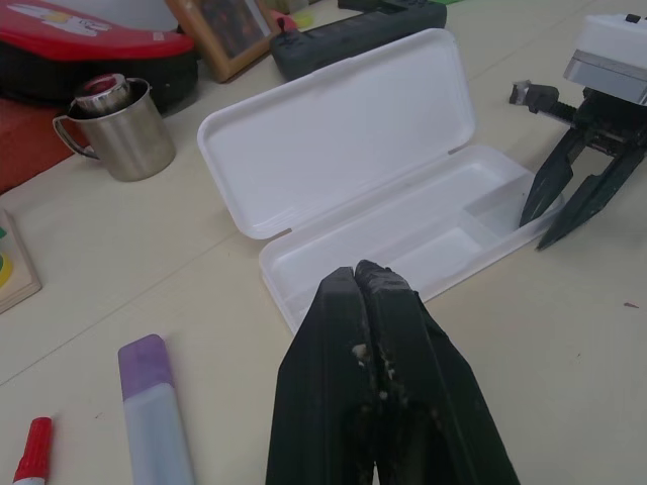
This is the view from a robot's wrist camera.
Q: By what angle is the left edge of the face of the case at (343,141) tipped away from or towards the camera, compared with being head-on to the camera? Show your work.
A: Normal (right, down, forward): [0.33, 0.24, -0.91]
Result: Towards the camera by 22 degrees.
